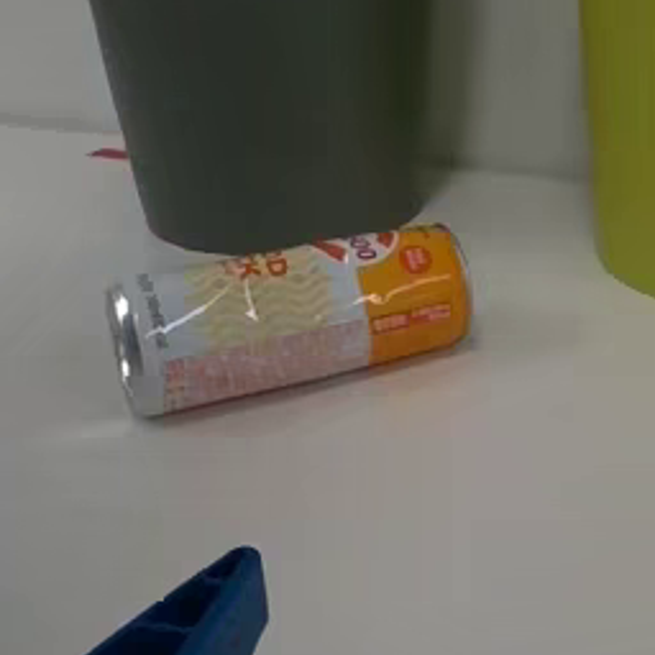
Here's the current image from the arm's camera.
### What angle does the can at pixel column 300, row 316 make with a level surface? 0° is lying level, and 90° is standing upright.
1 degree.

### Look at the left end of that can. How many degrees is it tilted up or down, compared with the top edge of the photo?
Down by 12 degrees.

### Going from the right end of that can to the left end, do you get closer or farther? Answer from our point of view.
Closer.

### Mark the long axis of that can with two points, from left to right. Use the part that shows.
column 116, row 356 and column 468, row 279

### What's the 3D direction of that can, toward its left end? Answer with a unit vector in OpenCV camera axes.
(-0.95, 0.22, -0.23)

